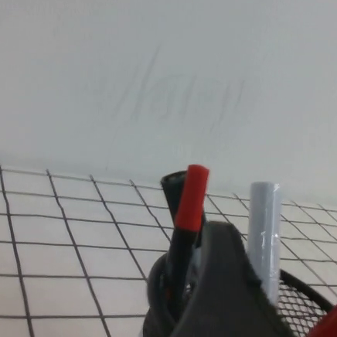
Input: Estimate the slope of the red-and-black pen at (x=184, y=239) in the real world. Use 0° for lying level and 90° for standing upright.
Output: 67°
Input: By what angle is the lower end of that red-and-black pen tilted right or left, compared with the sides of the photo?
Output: left by 11°
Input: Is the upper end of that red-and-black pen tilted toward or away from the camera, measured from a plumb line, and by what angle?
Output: away from the camera by 21°
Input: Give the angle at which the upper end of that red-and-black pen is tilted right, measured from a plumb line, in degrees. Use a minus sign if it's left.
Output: -10
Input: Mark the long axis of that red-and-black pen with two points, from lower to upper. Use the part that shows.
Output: (x=168, y=318) and (x=198, y=165)
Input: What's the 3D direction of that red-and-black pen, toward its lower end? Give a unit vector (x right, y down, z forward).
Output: x=-0.20, y=0.98, z=-0.04
